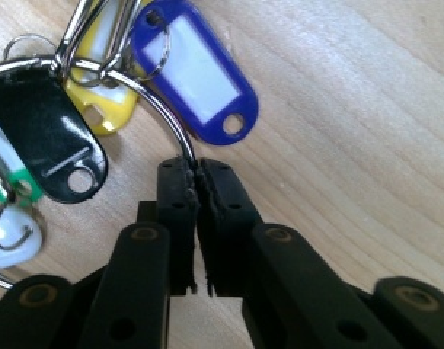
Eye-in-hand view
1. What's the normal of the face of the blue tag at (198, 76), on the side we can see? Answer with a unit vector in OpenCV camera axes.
(0.23, 0.40, -0.89)
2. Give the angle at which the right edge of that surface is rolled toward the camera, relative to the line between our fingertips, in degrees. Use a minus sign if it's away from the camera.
-4
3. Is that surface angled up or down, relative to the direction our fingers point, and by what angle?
Down by 5°.
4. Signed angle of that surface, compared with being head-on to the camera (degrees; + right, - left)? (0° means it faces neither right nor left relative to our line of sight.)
10
